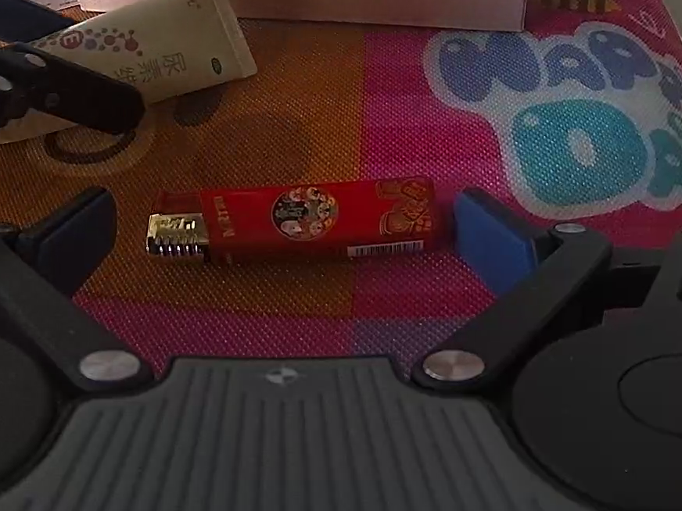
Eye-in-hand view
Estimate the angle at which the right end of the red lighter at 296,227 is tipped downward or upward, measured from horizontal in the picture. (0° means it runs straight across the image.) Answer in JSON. {"direction": "up", "degrees": 5}
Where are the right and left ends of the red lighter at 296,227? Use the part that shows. 444,210 and 146,236
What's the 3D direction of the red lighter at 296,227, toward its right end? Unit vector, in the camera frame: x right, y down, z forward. x=0.99, y=-0.09, z=-0.05
